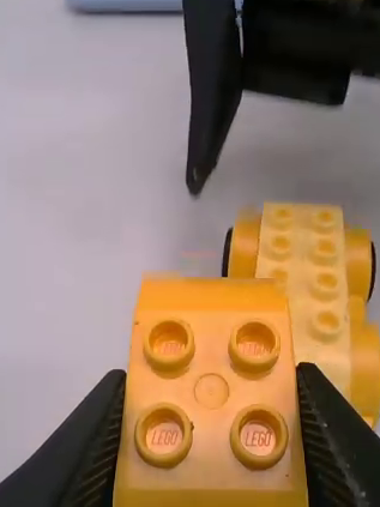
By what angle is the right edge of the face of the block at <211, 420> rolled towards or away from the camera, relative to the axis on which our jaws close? 1 degree away from the camera
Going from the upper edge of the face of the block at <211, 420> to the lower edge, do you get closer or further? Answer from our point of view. closer
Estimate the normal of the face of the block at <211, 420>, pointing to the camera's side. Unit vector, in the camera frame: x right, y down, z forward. x=-0.02, y=-0.53, z=-0.85
